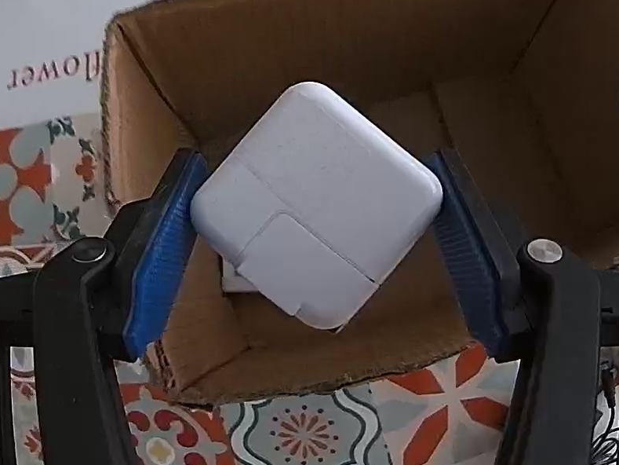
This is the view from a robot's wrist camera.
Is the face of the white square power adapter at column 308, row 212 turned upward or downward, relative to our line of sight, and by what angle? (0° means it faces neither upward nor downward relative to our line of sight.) Down by 3 deg
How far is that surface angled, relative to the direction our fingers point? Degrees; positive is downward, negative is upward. -33
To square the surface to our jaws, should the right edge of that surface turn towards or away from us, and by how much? Turn it away from us by 1 deg
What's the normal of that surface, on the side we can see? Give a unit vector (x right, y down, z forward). (-0.01, 0.09, -1.00)
